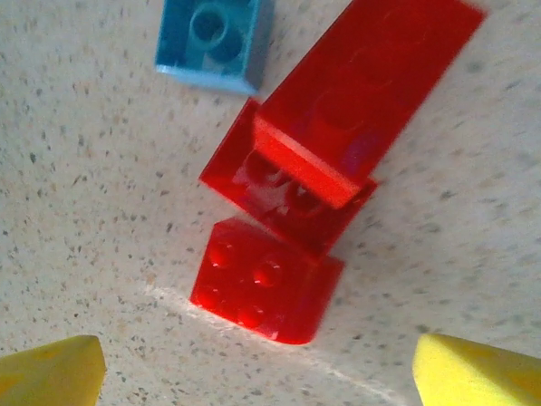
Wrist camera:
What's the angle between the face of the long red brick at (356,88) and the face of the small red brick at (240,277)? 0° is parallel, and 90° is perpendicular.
25°
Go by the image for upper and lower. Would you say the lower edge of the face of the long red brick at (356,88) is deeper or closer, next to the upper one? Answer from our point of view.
Closer
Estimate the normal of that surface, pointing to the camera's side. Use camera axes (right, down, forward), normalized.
[0.05, -0.28, -0.96]
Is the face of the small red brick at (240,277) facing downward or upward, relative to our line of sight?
Downward
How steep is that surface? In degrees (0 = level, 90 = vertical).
1°
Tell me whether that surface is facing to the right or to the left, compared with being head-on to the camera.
To the left
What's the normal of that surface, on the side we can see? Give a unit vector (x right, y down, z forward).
[-0.18, 0.09, -0.98]
